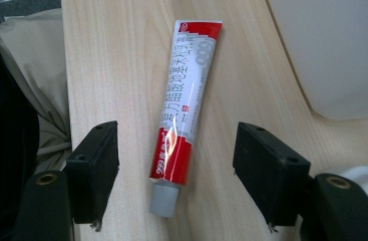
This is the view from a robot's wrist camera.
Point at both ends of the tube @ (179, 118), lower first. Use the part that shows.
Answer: (160, 216) and (198, 18)
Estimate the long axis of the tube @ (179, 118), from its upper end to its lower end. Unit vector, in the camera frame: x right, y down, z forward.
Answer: x=-0.17, y=0.92, z=-0.35
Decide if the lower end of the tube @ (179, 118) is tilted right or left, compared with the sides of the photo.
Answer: Left.
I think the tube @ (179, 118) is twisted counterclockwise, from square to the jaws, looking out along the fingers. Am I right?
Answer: No.
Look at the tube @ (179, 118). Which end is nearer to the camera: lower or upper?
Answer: Lower.
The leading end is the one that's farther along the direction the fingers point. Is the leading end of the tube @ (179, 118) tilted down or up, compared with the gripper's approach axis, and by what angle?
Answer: 53 degrees up.
